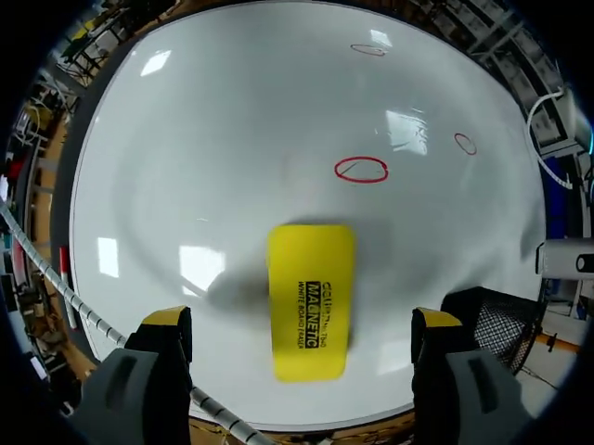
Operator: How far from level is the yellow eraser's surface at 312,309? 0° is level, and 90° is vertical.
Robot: 1 degree
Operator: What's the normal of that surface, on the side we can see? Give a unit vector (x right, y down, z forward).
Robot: x=0.02, y=-0.07, z=-1.00
